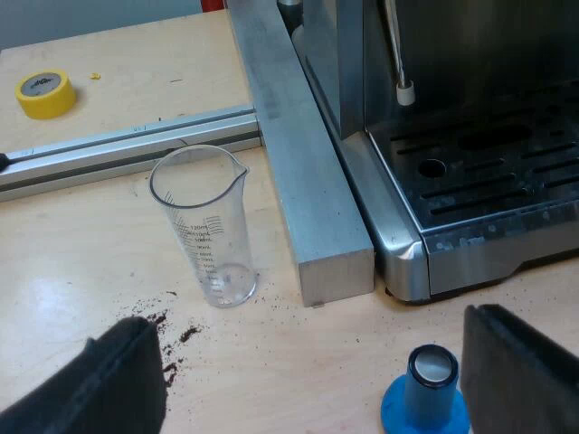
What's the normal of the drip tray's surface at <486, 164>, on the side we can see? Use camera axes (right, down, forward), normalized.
[-0.10, -0.68, -0.72]

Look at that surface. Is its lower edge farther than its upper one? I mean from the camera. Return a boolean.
false

